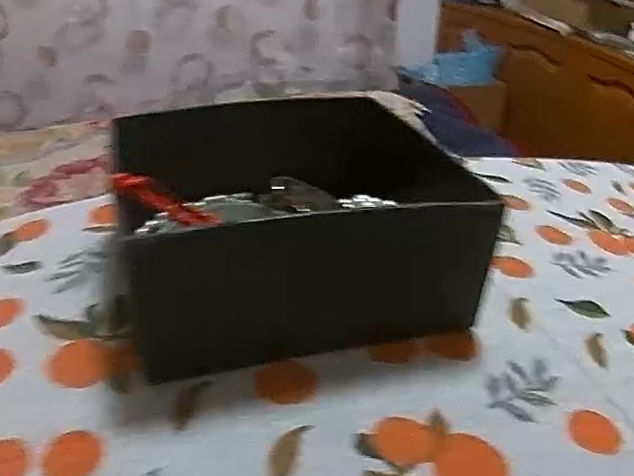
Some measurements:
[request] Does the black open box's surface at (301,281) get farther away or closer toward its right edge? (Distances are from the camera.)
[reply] Farther away
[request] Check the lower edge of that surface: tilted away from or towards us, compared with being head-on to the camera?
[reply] Away
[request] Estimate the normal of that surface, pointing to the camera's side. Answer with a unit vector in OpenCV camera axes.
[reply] [0.31, 0.50, -0.81]
